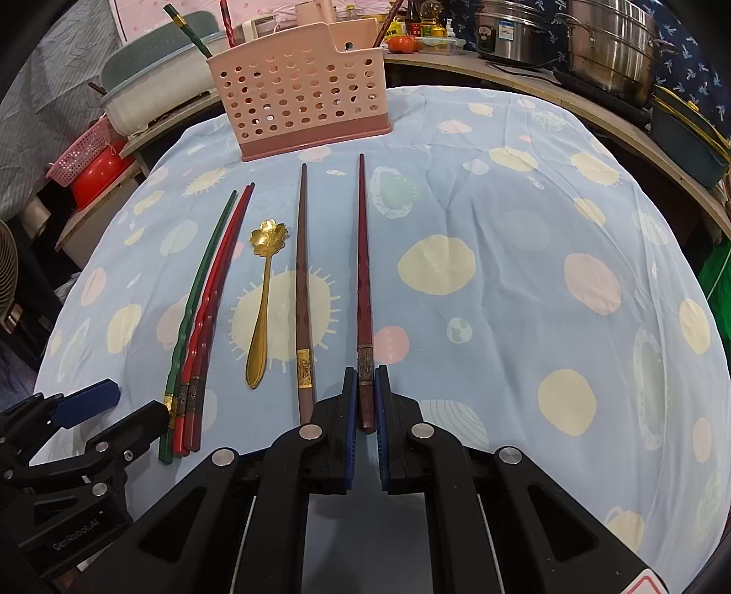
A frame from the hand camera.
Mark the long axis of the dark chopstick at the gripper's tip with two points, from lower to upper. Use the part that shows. (367, 433) and (361, 153)
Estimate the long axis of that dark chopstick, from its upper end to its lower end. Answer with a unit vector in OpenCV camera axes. [0.02, 0.80, -0.60]
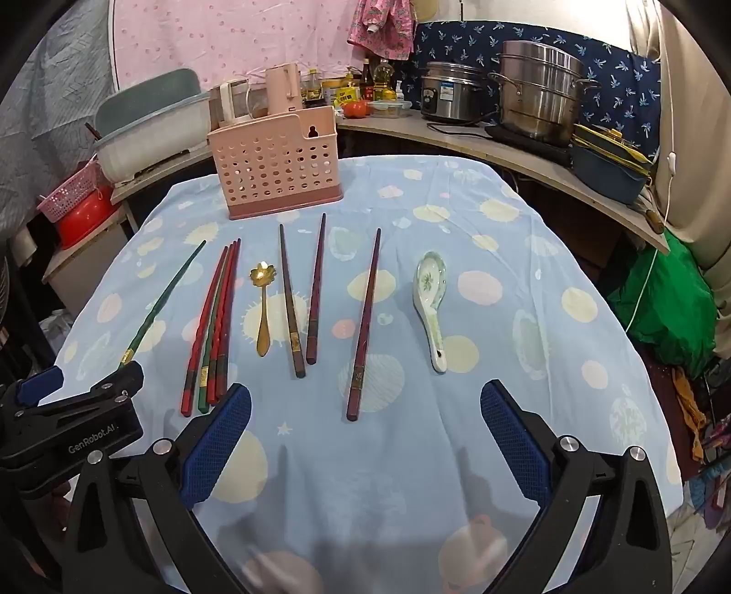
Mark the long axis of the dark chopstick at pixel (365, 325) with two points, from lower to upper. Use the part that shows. (351, 421) and (379, 228)
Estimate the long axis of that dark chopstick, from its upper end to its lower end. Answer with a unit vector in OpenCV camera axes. [-0.11, 0.67, -0.73]
